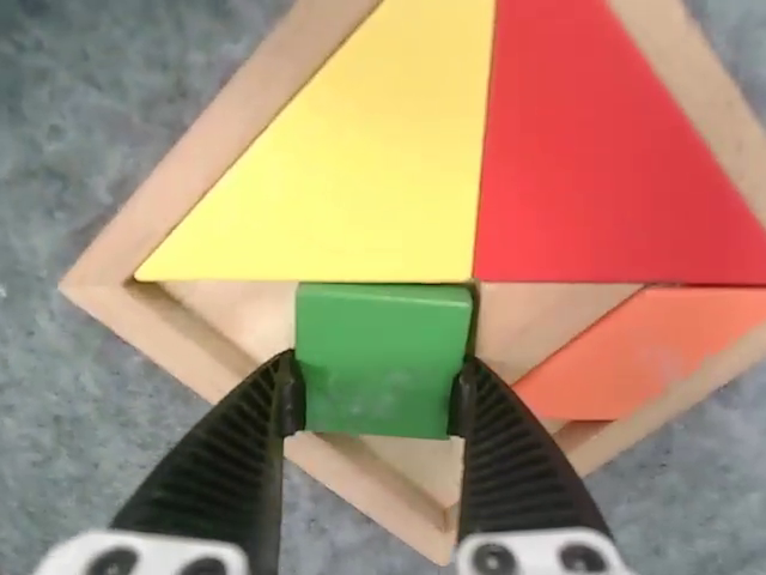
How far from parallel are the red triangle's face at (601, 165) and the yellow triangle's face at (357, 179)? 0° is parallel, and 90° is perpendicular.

2°

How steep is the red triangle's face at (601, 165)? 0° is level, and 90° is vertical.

2°

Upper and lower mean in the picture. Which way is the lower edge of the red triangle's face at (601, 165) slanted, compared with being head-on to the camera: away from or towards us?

Away

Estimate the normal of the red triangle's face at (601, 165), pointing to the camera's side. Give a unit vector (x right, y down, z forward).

[0.07, 0.38, -0.92]

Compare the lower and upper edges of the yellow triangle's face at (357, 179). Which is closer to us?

Upper

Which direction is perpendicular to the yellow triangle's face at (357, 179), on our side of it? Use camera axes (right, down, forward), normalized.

[0.03, 0.39, -0.92]

